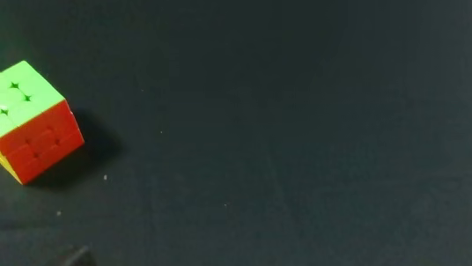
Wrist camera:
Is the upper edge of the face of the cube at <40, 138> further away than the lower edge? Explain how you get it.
Normal (right, down, forward): [0.72, 0.50, -0.49]
Result: No
